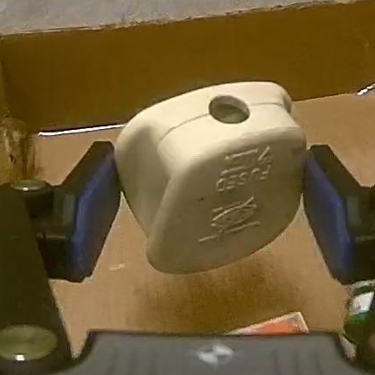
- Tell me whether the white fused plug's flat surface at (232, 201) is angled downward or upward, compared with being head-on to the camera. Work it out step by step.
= Normal (right, down, forward): [0.39, 0.67, -0.63]
Result: Down
